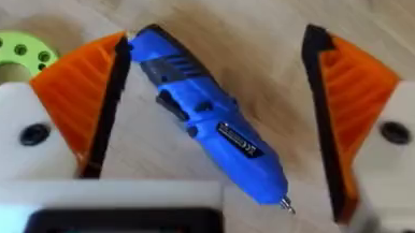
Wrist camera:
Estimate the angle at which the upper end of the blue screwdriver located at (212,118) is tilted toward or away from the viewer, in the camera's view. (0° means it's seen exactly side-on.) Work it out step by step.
Ends: upper (140,31); lower (292,214)
Axis, lower to upper (right, down, forward): (-0.64, -0.76, -0.11)
Result: toward by 8 deg
